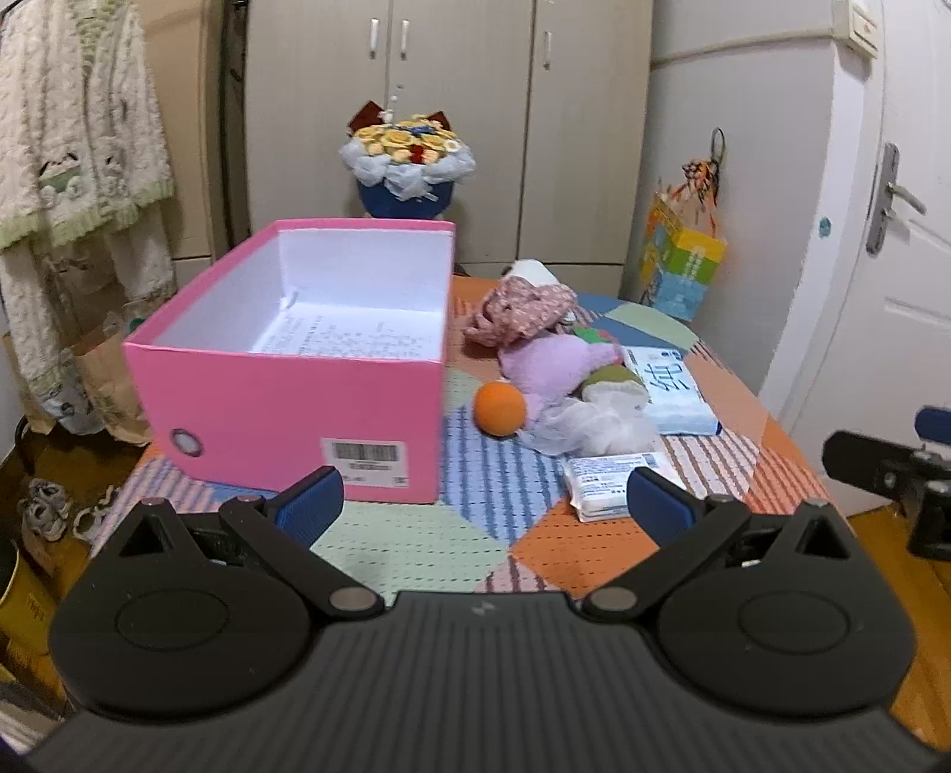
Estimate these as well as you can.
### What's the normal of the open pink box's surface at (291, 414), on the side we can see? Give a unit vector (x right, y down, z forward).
x=0.00, y=0.58, z=-0.82

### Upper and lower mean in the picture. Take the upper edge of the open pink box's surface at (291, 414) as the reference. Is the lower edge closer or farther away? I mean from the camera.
Farther away.

